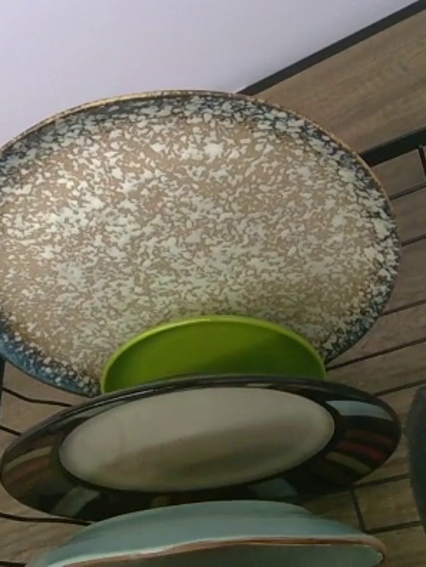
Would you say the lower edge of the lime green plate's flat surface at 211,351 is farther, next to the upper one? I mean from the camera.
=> Yes
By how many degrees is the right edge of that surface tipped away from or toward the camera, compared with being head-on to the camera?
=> Away from the camera by 1 degree
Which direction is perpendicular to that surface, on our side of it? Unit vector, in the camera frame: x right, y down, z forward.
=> [0.02, 0.58, -0.82]
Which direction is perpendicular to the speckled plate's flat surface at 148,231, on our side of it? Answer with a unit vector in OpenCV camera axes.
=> [0.09, 0.74, -0.67]
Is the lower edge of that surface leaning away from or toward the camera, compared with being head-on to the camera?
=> Away from the camera
